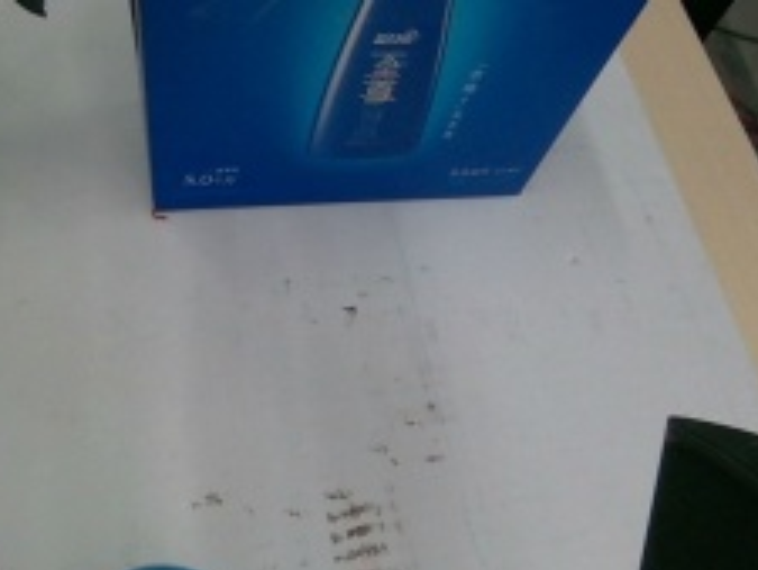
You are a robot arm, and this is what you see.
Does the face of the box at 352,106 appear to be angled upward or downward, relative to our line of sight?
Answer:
Down.
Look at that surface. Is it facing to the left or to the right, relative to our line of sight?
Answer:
Right.
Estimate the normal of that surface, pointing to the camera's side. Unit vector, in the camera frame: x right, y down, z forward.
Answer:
x=0.18, y=0.85, z=-0.49
